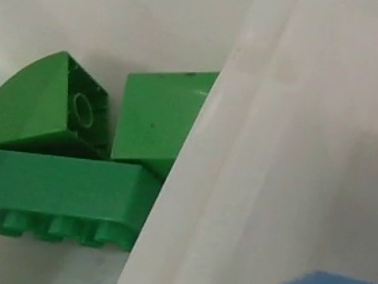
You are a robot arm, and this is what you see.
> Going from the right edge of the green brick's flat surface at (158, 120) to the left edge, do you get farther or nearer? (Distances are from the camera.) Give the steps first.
Normal (right, down, forward): [-0.36, -0.40, -0.85]
Result: farther
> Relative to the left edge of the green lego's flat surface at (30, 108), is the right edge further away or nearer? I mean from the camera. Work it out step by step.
Normal (right, down, forward): [-0.34, -0.38, -0.86]
Result: nearer
